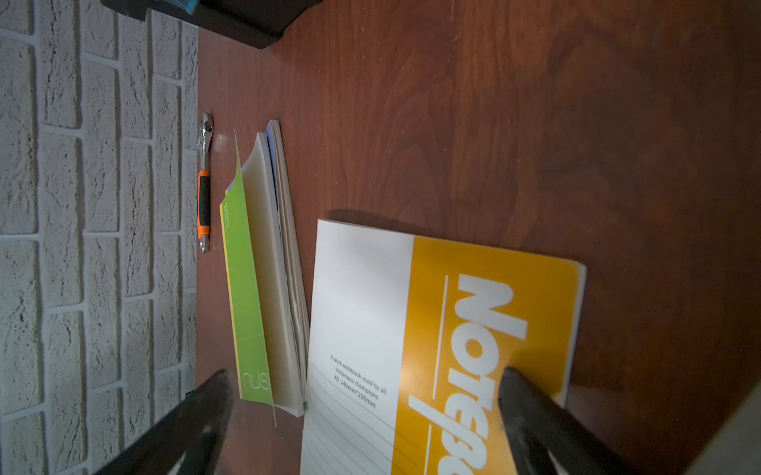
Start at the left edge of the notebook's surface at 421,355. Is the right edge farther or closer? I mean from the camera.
closer
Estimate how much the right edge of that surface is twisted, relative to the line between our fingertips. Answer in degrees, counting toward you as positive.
46
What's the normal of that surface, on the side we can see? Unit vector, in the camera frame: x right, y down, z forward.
[-0.69, 0.01, -0.72]
